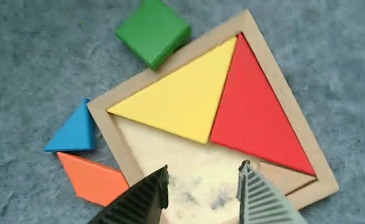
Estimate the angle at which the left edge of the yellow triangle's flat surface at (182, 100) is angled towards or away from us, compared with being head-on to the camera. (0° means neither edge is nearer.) 7° away
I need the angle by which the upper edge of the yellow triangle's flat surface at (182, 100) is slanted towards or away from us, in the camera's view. 5° away
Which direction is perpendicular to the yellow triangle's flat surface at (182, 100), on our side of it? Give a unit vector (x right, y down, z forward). [-0.11, -0.04, -0.99]
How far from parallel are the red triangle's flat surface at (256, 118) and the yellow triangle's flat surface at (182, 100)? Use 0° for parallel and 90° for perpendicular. 1°
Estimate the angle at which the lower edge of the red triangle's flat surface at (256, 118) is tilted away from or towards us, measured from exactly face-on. 1° towards
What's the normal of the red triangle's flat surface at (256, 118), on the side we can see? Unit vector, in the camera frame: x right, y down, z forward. [-0.09, -0.05, -1.00]
